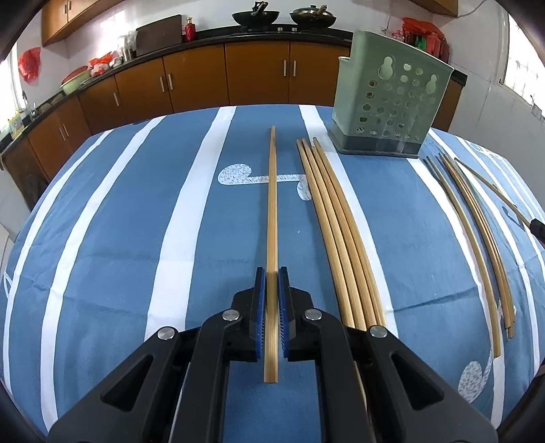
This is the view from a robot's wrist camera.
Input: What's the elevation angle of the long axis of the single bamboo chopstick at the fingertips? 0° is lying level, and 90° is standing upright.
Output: 1°
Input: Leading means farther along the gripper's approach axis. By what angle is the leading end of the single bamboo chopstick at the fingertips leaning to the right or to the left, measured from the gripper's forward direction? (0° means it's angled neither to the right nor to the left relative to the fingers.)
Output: 0°
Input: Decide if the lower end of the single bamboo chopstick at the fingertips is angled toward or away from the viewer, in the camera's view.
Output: toward
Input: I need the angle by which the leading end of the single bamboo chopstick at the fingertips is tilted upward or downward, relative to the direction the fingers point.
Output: 35° up
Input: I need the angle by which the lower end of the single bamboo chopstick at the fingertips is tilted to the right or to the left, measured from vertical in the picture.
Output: 0°
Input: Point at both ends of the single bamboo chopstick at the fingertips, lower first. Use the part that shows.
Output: (272, 383) and (272, 126)
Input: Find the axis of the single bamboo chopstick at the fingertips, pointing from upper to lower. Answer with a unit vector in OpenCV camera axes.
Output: (0.00, 0.77, -0.63)
